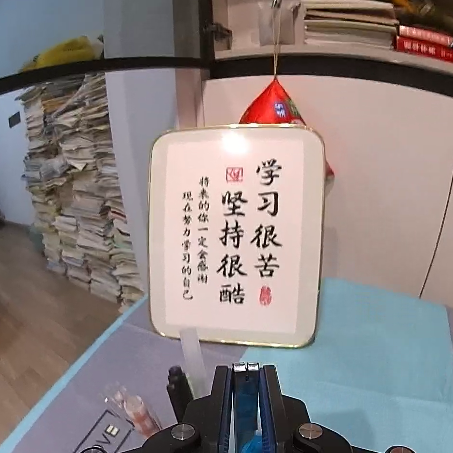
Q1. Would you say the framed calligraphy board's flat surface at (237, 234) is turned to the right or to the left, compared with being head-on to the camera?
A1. To the left.

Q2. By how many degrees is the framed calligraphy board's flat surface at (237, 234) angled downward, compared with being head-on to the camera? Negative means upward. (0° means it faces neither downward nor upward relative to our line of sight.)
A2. 0

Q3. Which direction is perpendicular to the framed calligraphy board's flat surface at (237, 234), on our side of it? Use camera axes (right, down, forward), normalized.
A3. [-0.20, -0.02, -0.98]

